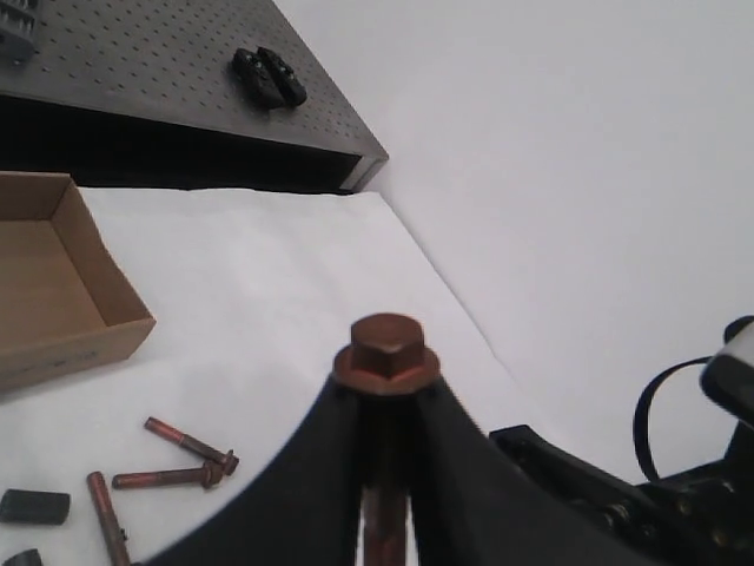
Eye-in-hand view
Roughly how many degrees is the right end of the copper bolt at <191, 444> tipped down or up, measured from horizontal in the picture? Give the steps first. Ends: right <236, 466>; left <146, 422>
Result: down by 26°
